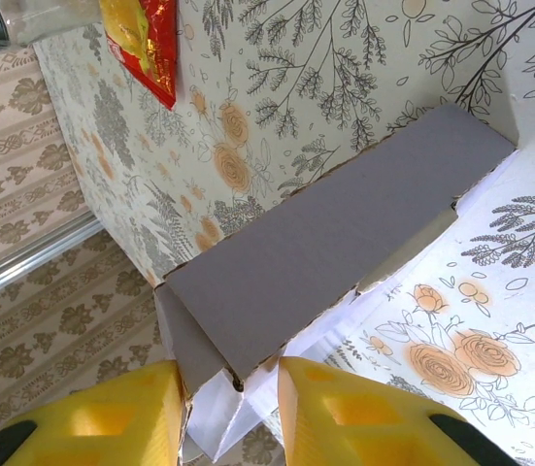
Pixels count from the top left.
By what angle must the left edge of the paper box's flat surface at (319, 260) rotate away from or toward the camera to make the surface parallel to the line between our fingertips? Turn it 4° away from the camera.
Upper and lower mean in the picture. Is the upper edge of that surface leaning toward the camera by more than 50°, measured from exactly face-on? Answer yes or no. No.
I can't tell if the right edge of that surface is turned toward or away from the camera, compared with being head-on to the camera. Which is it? Away.
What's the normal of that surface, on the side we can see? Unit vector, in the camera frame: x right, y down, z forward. (0.16, -0.54, -0.83)
